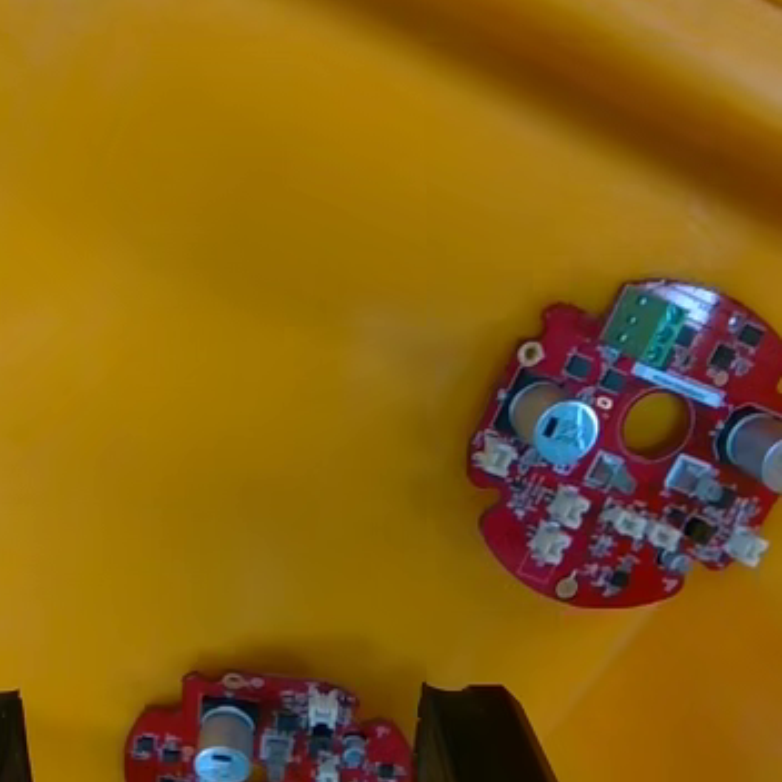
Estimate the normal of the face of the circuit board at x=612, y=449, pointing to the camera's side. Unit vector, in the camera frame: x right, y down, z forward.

x=0.30, y=0.33, z=-0.89

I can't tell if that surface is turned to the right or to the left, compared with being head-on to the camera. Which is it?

Right

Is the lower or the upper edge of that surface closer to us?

Upper

